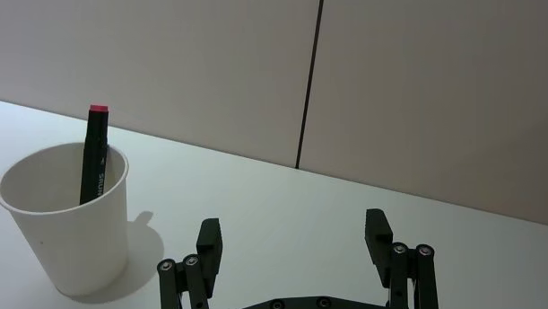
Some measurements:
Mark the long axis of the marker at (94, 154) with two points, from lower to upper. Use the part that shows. (90, 204) and (98, 105)
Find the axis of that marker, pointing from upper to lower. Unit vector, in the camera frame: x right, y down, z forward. [-0.07, 0.99, 0.07]
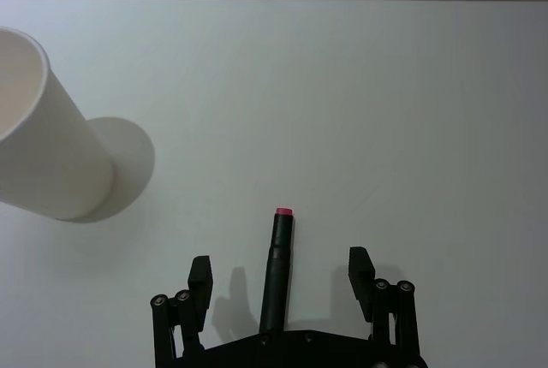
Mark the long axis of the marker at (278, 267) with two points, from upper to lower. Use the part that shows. (284, 207) and (271, 333)
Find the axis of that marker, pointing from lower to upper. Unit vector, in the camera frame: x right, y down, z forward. [0.11, -0.92, 0.37]
